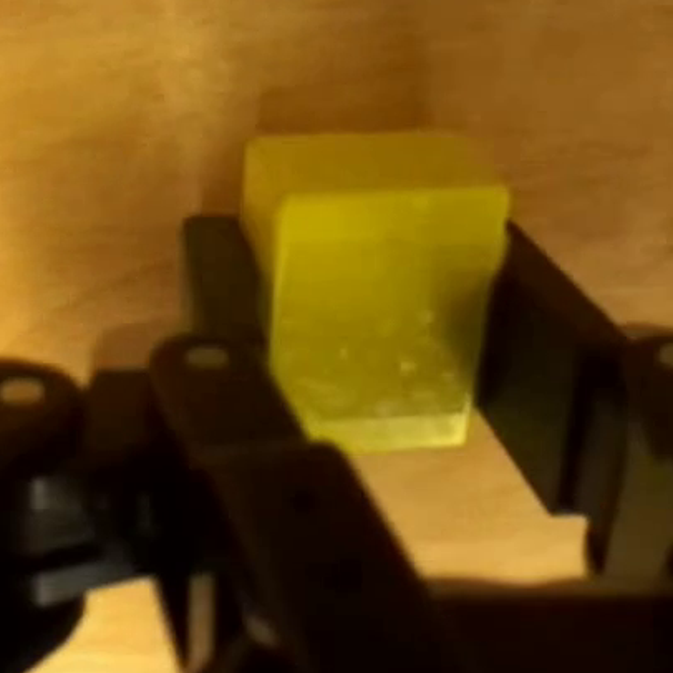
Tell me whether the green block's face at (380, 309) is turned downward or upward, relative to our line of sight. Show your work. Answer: Normal (right, down, forward): (0.18, 0.46, -0.87)
Result: Downward
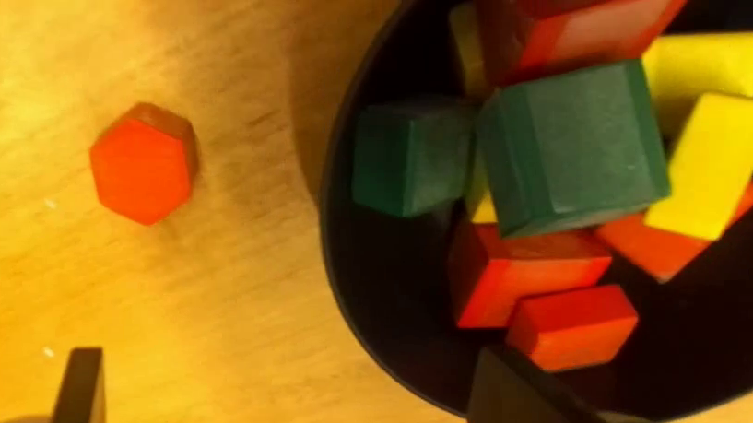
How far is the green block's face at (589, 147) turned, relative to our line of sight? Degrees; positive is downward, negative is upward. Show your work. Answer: Normal (right, down, forward): (0.12, -0.02, -0.99)
Result: -5
